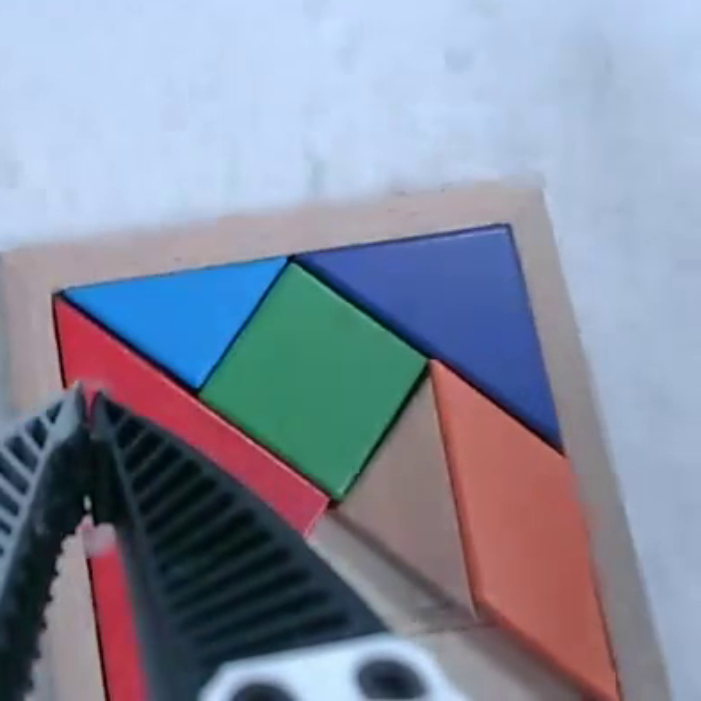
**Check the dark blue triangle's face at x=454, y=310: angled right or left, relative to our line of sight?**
Right

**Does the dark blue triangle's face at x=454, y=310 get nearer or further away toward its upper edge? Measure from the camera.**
Further away

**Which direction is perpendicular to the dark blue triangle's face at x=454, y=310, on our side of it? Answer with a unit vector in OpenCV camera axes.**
x=0.33, y=-0.15, z=-0.93

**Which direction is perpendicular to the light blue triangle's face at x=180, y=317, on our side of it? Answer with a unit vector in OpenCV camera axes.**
x=0.33, y=-0.13, z=-0.94

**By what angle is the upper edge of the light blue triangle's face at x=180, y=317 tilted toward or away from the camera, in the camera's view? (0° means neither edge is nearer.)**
Away by 10°

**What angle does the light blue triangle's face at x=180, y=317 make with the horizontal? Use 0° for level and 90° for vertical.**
1°

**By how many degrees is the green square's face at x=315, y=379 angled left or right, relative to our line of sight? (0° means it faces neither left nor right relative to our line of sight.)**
Right by 17°

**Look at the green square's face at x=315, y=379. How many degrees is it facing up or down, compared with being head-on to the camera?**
Up by 4°

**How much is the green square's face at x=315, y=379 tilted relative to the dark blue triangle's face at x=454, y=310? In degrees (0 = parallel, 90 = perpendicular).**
2°

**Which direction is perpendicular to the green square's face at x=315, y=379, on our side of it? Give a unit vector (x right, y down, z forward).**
x=0.32, y=-0.10, z=-0.94

